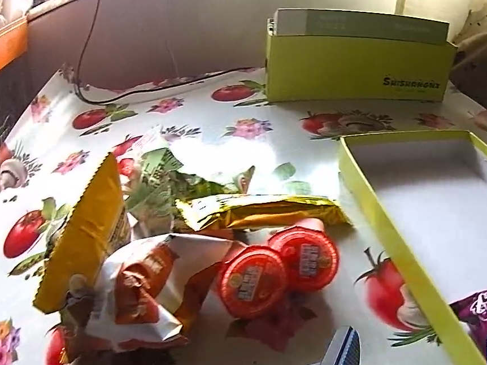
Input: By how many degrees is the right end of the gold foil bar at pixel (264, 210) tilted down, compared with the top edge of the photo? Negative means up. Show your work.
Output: Ends: right (350, 207); left (179, 216)
Result: -3
